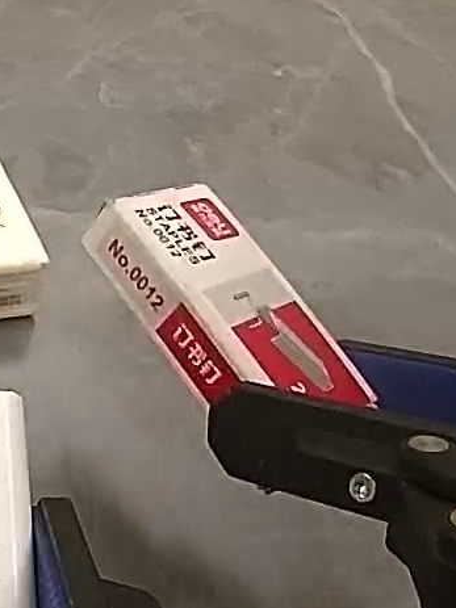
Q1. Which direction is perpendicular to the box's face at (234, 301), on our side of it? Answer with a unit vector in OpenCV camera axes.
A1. x=0.55, y=-0.62, z=-0.56

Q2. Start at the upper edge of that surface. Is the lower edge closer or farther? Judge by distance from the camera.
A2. closer

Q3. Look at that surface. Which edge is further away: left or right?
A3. right

